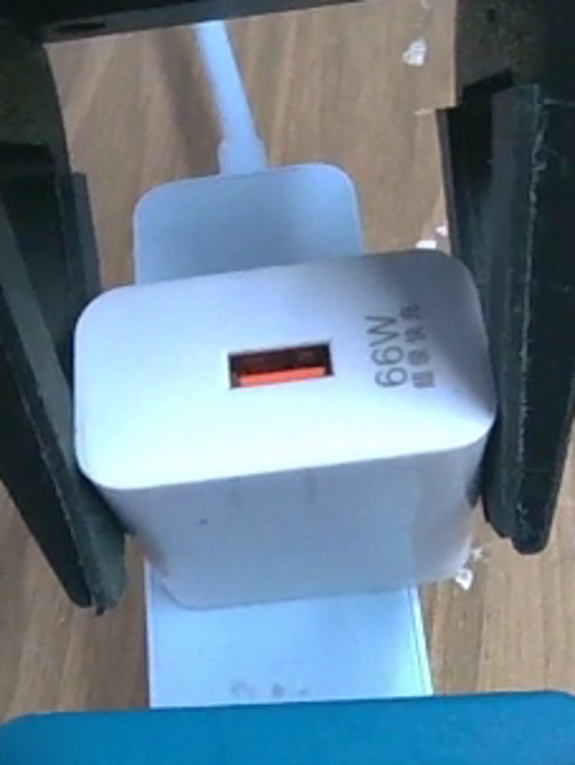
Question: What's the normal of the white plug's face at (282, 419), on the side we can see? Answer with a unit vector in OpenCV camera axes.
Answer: [-0.08, -0.52, -0.85]

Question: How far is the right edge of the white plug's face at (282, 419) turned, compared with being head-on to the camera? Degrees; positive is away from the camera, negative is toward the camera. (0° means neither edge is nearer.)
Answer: -6

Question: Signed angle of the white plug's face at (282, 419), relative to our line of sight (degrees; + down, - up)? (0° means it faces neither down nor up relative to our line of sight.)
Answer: -29

